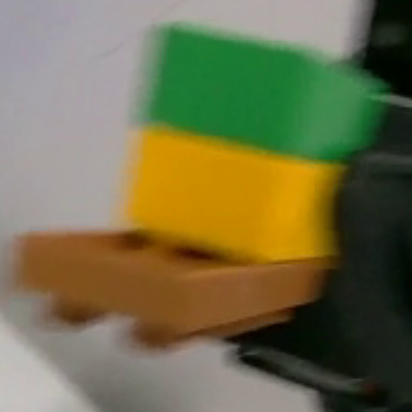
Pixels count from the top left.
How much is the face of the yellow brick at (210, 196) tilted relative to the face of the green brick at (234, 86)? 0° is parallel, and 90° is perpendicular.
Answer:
1°.
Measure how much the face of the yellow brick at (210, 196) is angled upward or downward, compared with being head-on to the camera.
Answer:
4° upward.
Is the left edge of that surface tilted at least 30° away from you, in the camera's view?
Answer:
No.
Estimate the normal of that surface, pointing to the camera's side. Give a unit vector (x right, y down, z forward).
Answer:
(-0.37, -0.06, -0.93)
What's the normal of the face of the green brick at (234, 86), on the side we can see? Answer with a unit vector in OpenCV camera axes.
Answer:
(-0.39, -0.07, -0.92)
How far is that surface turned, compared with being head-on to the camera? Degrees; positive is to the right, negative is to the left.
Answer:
-22
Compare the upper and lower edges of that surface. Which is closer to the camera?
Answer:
The lower edge.
